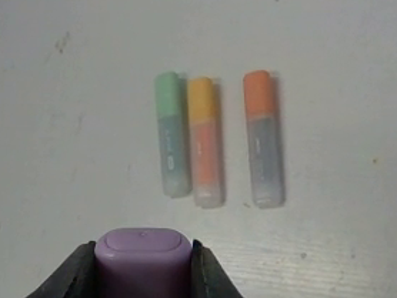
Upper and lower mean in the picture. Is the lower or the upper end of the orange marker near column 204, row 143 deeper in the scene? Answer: The upper end.
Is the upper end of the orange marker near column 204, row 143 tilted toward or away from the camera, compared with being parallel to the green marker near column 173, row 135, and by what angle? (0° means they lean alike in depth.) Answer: 2° toward the camera.
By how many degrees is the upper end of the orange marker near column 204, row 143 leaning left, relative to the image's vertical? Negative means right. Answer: 4
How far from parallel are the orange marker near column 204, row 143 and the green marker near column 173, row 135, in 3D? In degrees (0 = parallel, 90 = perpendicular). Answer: 2°.
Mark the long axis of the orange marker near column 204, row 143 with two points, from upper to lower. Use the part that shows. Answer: column 200, row 77 and column 209, row 207
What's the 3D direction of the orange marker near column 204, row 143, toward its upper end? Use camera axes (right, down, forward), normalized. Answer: [-0.06, -0.95, 0.29]
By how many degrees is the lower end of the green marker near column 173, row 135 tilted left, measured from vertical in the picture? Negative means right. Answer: -3
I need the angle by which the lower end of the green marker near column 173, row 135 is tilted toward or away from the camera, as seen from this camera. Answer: 21° toward the camera.
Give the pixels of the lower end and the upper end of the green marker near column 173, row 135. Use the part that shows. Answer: column 176, row 197 and column 169, row 73
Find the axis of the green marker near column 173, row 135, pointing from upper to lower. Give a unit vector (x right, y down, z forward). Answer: [0.06, 0.94, -0.32]
